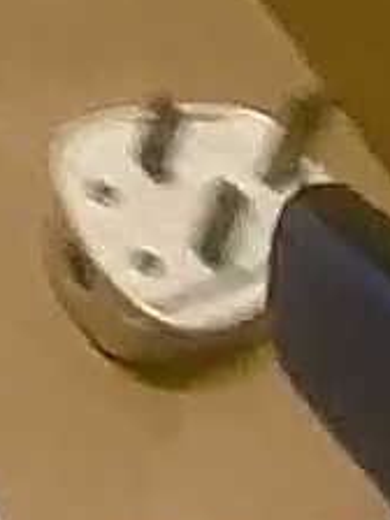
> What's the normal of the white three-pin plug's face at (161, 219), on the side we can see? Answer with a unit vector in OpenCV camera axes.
[0.17, -0.51, -0.84]
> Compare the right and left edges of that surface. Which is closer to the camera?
left
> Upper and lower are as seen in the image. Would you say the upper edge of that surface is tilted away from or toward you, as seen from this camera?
away
